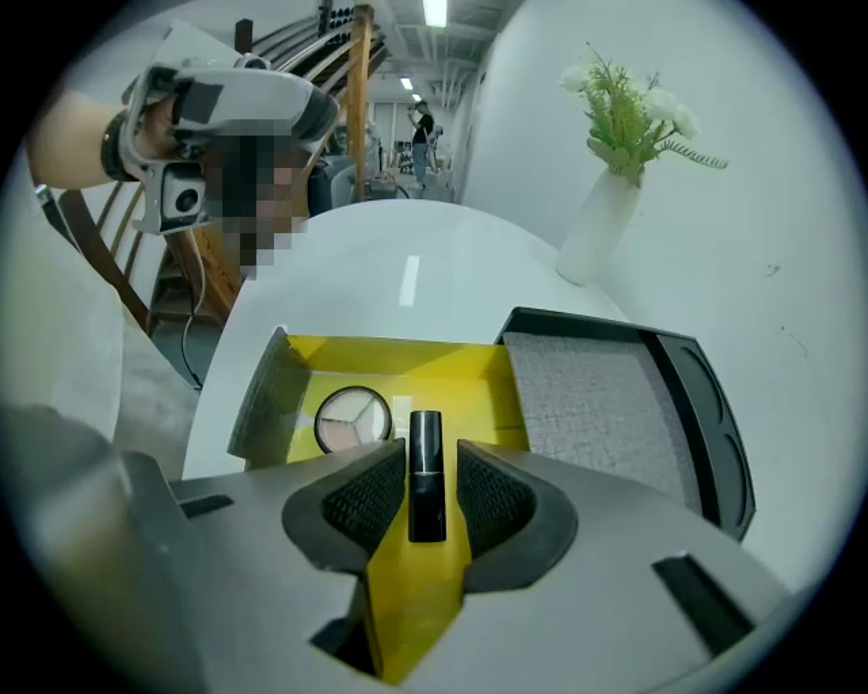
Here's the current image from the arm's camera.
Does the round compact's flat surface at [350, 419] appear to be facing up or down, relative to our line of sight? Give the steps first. Normal (right, down, forward): x=0.08, y=-0.56, z=-0.83
Result: Up
